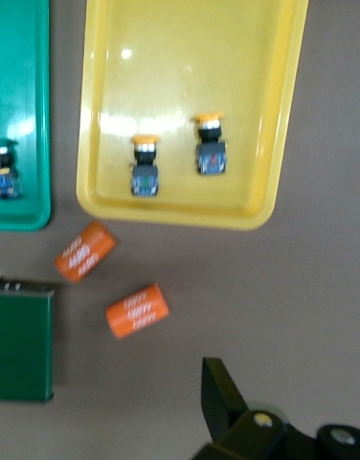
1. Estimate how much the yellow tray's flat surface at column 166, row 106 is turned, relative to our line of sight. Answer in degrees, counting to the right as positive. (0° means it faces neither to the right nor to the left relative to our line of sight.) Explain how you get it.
Normal (right, down, forward): (0.15, 0.21, -0.97)
Result: 7
